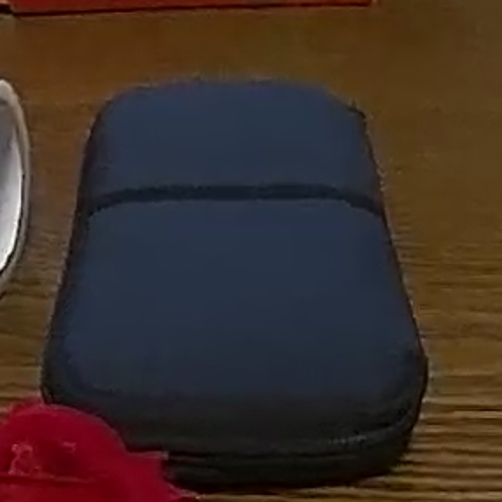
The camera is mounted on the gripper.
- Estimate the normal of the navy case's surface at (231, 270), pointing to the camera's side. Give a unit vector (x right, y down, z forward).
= (0.02, -0.83, -0.56)
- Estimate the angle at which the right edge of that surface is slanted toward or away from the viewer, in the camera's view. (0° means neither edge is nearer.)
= away by 1°
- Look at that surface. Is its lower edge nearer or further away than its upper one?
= nearer
